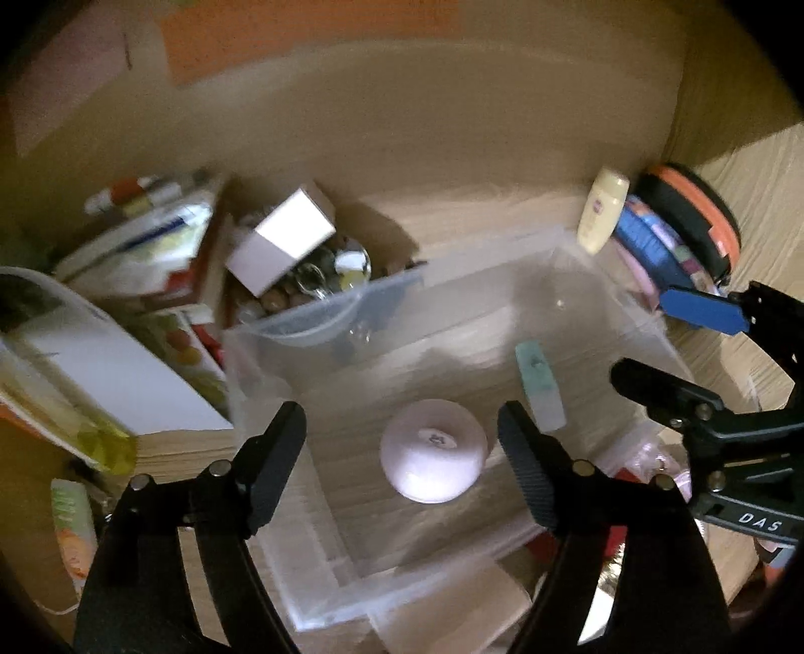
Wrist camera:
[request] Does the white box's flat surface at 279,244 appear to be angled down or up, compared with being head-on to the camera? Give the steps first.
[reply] Normal (right, down, forward): x=0.23, y=0.57, z=-0.79
Result: down
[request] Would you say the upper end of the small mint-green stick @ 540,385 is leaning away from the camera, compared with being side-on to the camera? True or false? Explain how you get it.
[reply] Ends: upper 524,341; lower 554,431
Axis, lower to upper (right, down, forward): x=-0.14, y=-0.82, z=0.56
Result: true
